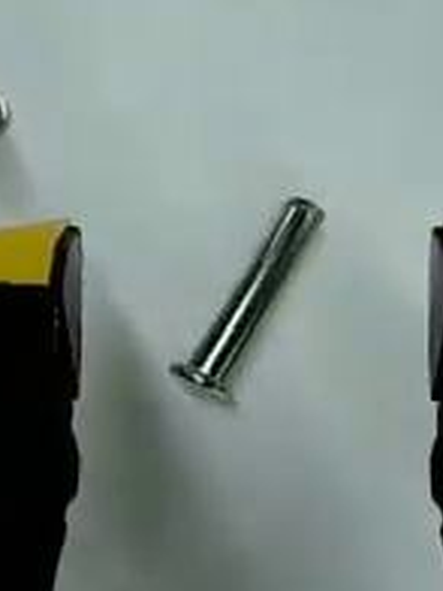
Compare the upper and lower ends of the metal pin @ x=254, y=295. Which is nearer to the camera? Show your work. Ends: upper x=309, y=200; lower x=196, y=388
Axis, lower to upper (right, down, forward): (0.50, -0.85, 0.17)
Result: Lower
